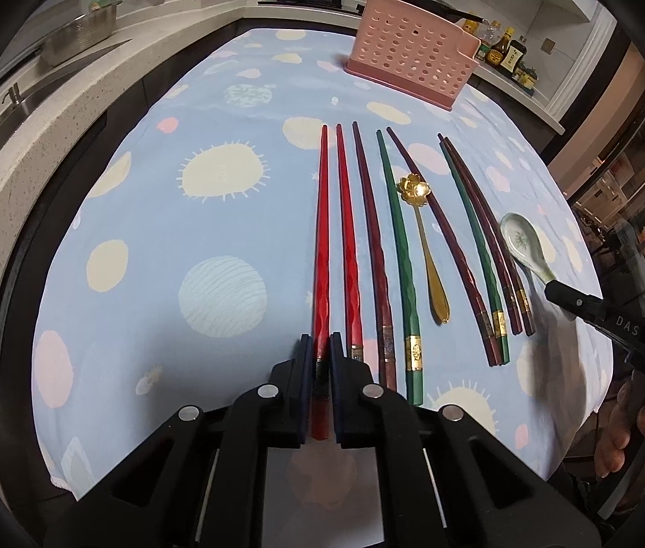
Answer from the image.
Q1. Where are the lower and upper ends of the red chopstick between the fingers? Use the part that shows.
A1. [319, 439] and [323, 124]

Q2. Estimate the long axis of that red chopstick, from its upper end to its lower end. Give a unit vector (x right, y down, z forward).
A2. (-0.01, 0.89, -0.46)

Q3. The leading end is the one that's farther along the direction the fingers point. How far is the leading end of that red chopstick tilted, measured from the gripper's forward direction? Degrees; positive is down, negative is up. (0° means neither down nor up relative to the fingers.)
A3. -47

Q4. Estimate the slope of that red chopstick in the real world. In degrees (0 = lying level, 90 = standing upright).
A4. 2 degrees

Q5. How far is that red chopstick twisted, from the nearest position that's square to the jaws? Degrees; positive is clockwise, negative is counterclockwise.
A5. 1

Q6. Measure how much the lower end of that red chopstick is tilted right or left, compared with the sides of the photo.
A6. 1 degree left

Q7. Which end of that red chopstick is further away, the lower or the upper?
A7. upper

